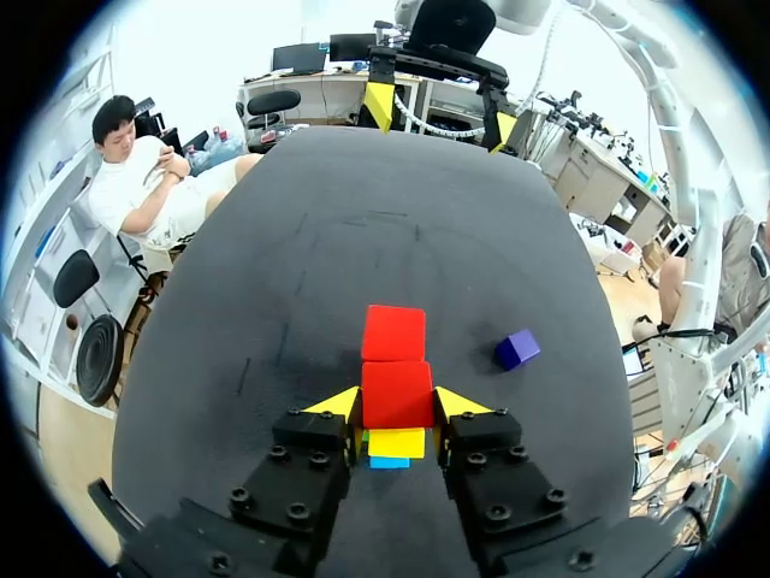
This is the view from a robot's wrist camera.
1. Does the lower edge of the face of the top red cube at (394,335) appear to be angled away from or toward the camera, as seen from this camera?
toward
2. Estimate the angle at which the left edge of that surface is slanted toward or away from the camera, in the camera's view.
5 degrees toward
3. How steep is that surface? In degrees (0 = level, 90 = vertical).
2 degrees
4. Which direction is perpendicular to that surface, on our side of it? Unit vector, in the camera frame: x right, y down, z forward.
(0.05, -0.57, -0.82)
